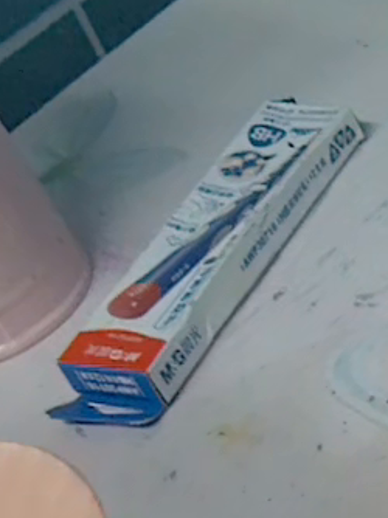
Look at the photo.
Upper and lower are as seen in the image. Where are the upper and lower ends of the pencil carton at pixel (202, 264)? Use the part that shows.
(330, 90) and (77, 434)

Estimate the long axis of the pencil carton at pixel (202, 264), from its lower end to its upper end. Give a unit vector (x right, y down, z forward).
[0.51, -0.62, 0.60]

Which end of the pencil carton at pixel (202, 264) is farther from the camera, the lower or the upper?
upper

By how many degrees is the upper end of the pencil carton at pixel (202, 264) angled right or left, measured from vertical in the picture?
right by 36°

